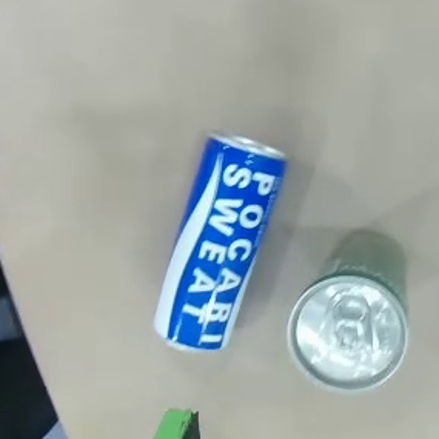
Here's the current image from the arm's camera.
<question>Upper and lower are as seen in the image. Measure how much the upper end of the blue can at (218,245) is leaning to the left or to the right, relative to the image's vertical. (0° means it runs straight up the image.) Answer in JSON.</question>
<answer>{"direction": "right", "degrees": 16}</answer>
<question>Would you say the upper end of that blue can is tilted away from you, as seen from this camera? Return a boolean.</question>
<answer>False</answer>
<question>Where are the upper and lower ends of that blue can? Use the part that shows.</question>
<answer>(249,139) and (189,351)</answer>
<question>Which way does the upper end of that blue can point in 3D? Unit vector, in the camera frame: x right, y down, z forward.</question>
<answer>x=0.27, y=-0.94, z=-0.20</answer>
